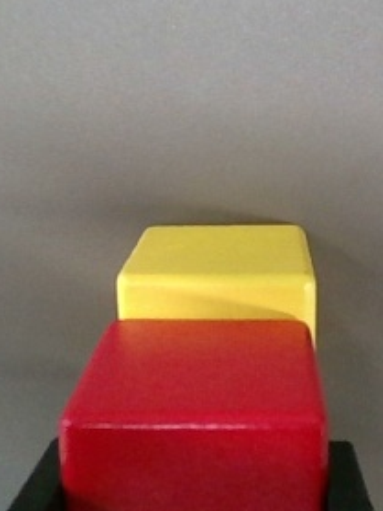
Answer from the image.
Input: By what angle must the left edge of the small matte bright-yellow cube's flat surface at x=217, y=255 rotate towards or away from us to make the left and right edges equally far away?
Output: turn it 4 deg towards us
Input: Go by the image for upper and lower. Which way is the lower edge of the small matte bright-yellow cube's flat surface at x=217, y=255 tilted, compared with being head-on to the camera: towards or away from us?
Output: towards us
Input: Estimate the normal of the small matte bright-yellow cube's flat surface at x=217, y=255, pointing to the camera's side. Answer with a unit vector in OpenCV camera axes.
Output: x=-0.04, y=-0.94, z=-0.35
